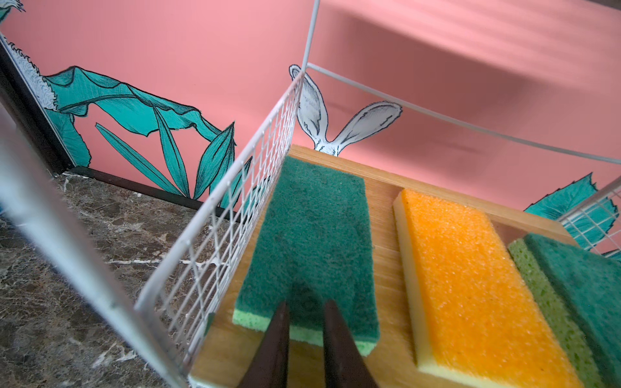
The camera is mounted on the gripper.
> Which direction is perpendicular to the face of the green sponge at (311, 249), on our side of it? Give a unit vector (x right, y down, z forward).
x=0.20, y=-0.69, z=-0.69
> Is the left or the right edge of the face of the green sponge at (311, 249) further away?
the right edge
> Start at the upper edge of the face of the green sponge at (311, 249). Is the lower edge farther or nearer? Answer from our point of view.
nearer
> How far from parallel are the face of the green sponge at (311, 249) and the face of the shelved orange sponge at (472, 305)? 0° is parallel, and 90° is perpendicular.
1 degree
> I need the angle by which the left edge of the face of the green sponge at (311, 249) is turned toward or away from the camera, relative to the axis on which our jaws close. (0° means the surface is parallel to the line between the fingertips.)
10 degrees toward the camera
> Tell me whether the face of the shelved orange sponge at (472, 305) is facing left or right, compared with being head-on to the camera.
right
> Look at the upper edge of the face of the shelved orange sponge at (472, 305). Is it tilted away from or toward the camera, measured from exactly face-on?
away from the camera
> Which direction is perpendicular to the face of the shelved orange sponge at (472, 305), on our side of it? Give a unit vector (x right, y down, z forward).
x=0.18, y=-0.70, z=-0.69
